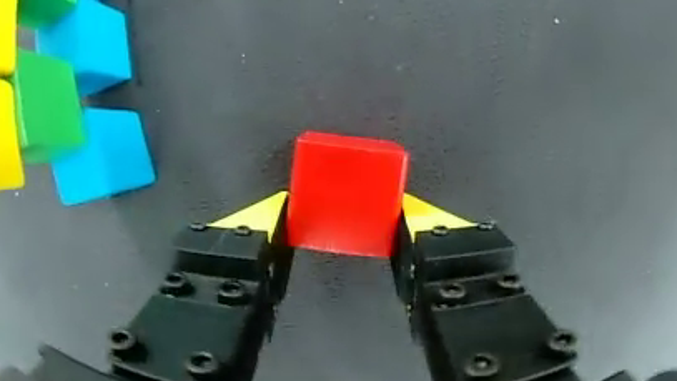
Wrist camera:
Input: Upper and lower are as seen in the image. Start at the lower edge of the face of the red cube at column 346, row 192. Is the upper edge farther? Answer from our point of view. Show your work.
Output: Normal (right, down, forward): [-0.09, 0.22, -0.97]
Result: nope
